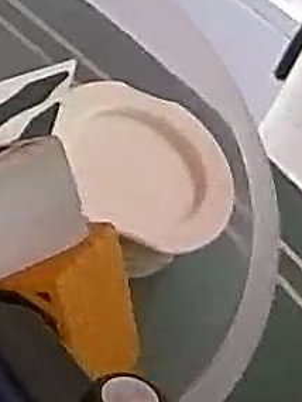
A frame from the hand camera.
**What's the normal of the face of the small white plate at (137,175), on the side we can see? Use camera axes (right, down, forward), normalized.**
(0.48, -0.59, -0.64)

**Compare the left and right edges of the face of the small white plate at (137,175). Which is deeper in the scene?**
Right.

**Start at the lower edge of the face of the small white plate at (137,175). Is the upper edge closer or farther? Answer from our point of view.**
Farther.

